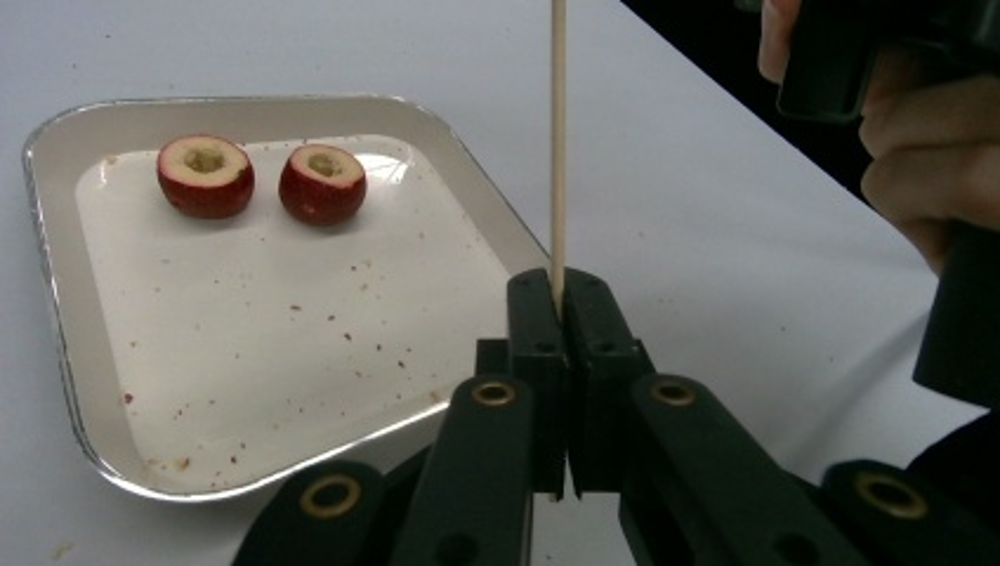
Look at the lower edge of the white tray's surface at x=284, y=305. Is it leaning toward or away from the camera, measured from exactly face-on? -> toward the camera
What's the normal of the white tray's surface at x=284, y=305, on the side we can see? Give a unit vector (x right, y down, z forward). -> (0.33, -0.62, -0.71)
